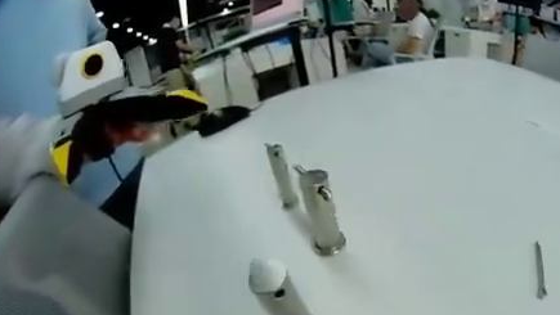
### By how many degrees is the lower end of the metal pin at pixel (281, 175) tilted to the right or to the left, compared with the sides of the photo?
17 degrees to the right

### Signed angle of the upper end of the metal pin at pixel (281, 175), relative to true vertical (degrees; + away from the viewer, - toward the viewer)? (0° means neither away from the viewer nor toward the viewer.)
-2

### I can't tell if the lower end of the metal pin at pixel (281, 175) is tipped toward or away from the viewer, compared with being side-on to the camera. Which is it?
away from the viewer

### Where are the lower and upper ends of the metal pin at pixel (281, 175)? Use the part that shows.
(291, 208) and (272, 143)

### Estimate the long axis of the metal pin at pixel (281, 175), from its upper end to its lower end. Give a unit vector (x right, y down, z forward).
(0.25, 0.85, 0.47)

